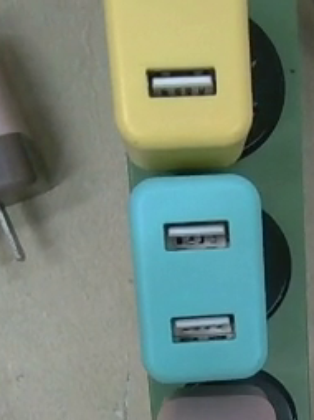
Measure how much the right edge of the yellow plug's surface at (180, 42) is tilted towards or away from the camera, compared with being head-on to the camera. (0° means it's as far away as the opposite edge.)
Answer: 0°
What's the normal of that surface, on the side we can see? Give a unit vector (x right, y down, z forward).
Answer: [-0.04, -0.03, -1.00]
